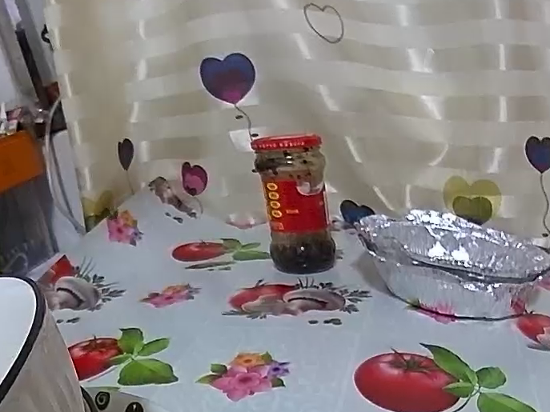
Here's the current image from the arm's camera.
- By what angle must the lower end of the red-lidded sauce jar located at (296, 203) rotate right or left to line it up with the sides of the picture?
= turn it 8° left
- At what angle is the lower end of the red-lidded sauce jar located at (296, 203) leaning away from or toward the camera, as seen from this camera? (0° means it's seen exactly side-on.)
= 12° away
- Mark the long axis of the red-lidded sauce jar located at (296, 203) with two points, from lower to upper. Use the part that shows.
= (304, 273) and (285, 135)
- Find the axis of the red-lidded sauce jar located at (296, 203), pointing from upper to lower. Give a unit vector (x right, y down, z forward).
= (0.11, 0.97, 0.20)
